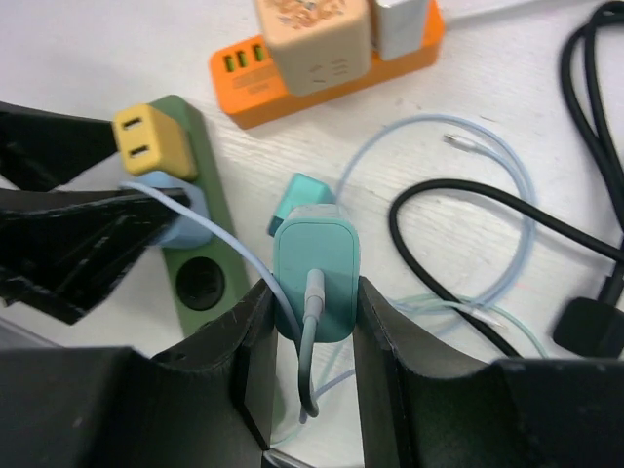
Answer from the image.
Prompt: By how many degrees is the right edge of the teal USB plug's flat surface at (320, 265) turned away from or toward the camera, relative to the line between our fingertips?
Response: 0°

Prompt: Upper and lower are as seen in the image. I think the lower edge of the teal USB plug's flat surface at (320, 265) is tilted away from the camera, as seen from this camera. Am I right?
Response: yep

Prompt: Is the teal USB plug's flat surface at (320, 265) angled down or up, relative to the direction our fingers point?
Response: up

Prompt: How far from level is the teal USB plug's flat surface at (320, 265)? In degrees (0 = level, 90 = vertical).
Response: 19°

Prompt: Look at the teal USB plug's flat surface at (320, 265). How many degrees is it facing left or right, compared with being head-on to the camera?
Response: 0°

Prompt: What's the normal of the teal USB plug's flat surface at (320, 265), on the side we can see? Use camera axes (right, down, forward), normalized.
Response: (-0.02, 0.21, -0.98)

